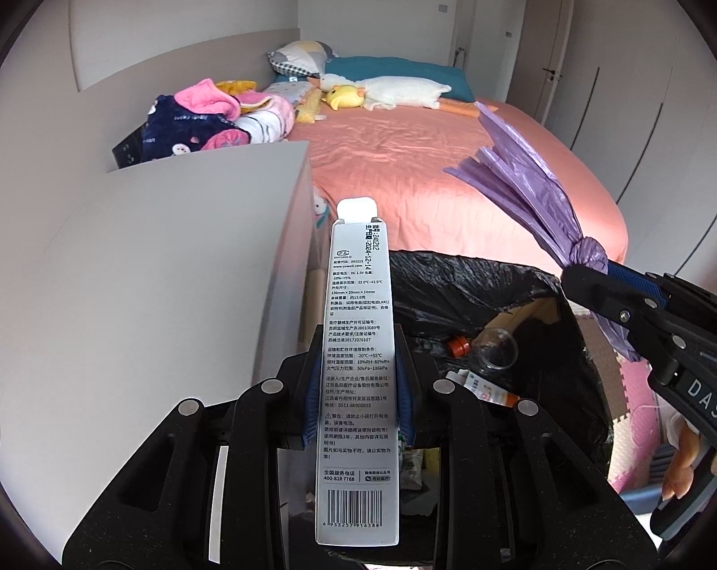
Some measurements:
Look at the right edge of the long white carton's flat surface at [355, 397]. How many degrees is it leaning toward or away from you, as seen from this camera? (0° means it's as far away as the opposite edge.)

2 degrees toward me

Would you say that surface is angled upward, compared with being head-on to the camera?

Yes

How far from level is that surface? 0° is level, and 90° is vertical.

5 degrees

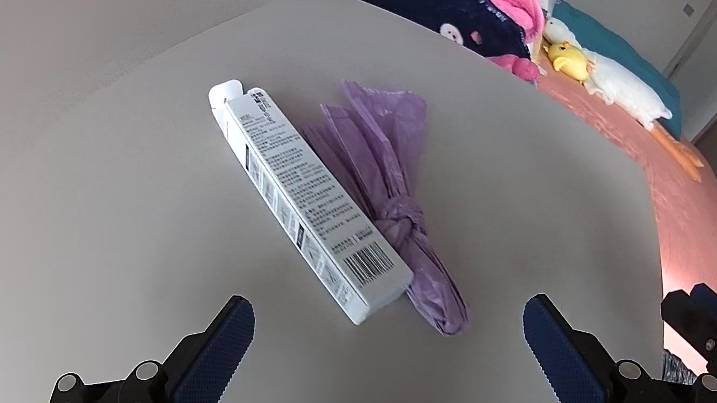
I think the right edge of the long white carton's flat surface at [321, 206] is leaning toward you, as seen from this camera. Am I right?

No

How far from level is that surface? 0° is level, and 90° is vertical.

1 degree

